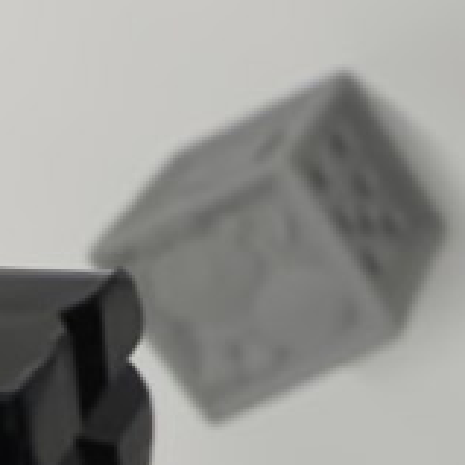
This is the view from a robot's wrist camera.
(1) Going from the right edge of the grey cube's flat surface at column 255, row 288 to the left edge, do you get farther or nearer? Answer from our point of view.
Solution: farther
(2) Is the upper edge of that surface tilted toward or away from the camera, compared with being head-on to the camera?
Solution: toward the camera
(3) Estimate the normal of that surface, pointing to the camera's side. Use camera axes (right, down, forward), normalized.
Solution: (-0.30, 0.40, -0.87)
